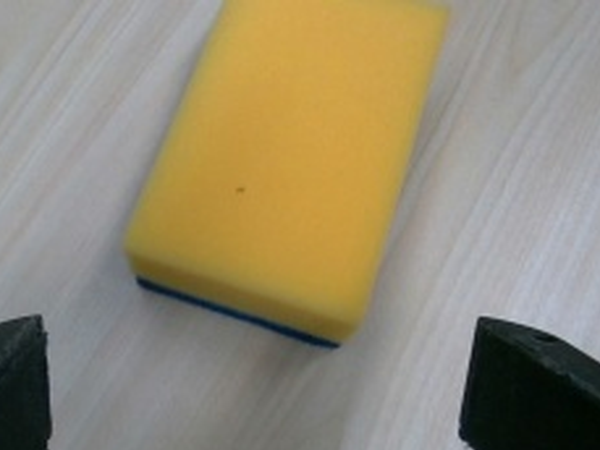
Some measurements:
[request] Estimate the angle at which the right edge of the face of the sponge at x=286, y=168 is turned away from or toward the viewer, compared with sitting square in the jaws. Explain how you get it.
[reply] Normal (right, down, forward): (0.12, -0.39, -0.91)
Line between the fingertips: (0.99, 0.01, 0.16)
Result: Toward the viewer by 2°
